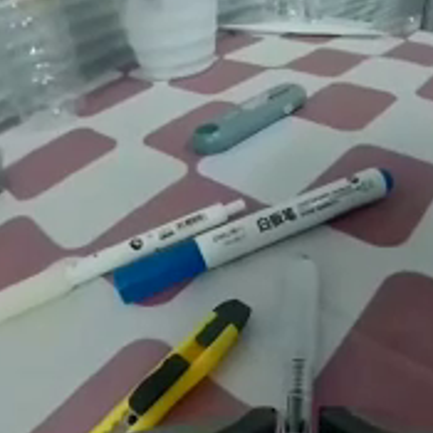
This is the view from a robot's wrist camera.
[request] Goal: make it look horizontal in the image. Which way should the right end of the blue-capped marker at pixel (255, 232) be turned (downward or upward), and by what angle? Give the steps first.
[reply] Ends: right (391, 177); left (116, 288)
Result: Turn it down by 22 degrees
